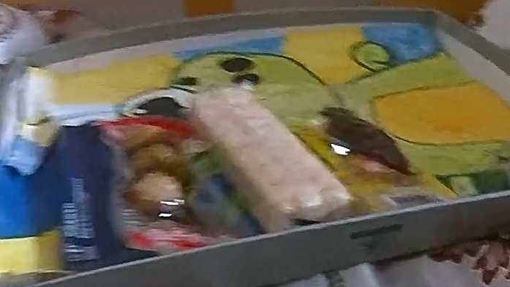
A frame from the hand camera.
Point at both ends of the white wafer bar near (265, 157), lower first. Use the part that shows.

(323, 230) and (205, 87)

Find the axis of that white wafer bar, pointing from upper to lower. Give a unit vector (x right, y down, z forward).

x=0.40, y=0.49, z=-0.78

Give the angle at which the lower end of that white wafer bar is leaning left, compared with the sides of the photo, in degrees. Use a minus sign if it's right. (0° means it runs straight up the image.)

-39

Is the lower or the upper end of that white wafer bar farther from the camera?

Upper

